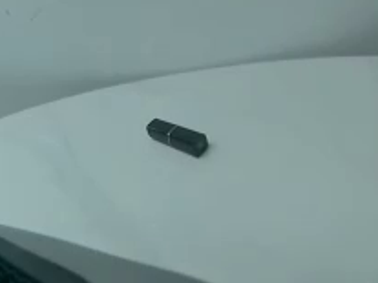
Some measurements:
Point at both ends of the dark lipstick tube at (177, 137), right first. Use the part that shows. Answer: (208, 149) and (146, 125)
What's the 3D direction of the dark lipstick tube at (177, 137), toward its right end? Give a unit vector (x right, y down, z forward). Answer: [0.80, 0.32, -0.51]
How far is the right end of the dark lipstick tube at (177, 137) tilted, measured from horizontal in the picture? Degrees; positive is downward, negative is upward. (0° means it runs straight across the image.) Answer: 22
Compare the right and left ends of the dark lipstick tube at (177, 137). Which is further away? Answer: Left.
